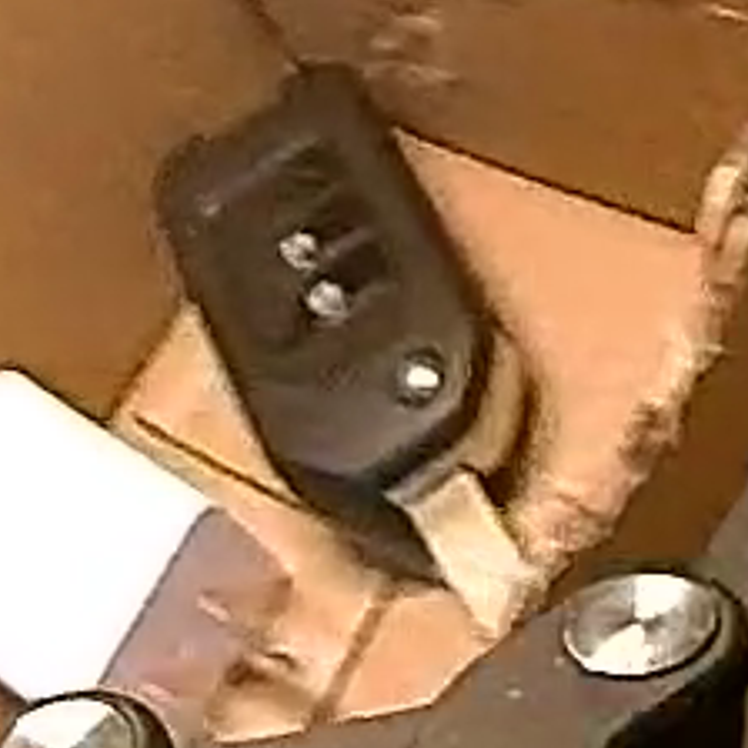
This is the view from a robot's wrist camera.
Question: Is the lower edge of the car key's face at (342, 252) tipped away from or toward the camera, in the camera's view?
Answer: Toward the camera

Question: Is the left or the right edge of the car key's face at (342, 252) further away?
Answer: The left edge

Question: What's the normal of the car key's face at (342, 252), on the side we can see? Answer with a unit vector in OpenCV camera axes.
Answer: (-0.45, -0.49, -0.75)

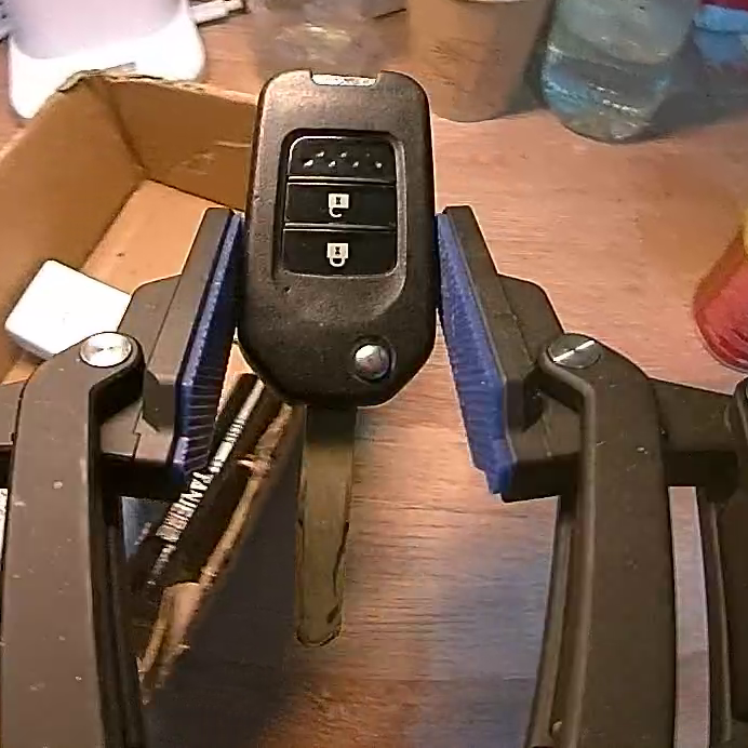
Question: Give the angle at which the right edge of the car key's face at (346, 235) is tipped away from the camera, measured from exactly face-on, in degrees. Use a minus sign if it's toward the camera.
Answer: 0

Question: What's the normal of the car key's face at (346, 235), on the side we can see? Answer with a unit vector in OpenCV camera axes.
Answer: (0.04, -0.06, -1.00)

